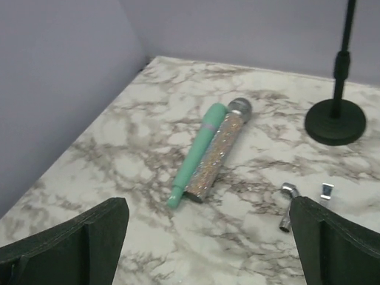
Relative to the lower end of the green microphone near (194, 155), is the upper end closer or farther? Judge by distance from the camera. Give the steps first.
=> Ends: upper (221, 103); lower (168, 206)
Axis, lower to upper (right, down, forward): x=0.42, y=-0.79, z=0.44
Result: Farther
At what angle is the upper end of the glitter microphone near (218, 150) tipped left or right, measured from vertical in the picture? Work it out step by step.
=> Ends: upper (246, 99); lower (191, 199)
Result: Right by 29 deg
